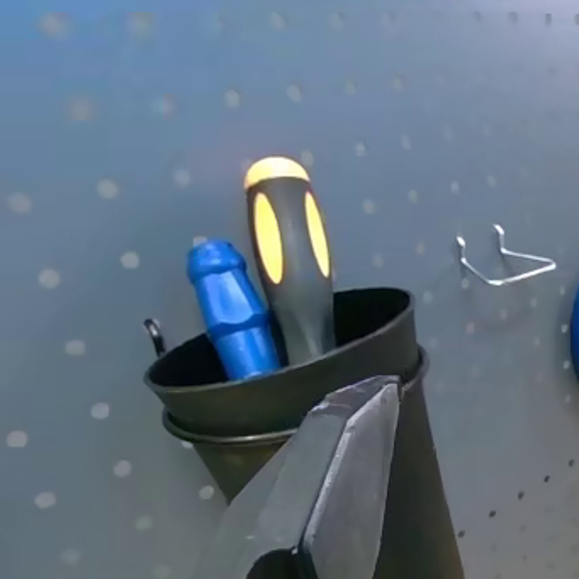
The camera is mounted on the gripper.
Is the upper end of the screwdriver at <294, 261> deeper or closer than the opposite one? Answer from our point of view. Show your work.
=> Ends: upper <270, 156>; lower <316, 360>
Axis, lower to upper (right, down, forward): (-0.19, -0.96, 0.21)
Result: Deeper
